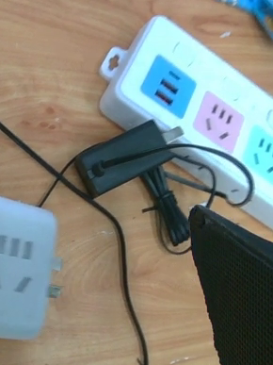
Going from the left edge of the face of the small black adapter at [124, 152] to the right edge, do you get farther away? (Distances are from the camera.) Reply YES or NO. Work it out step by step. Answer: Normal (right, down, forward): x=0.25, y=-0.03, z=-0.97
Result: YES
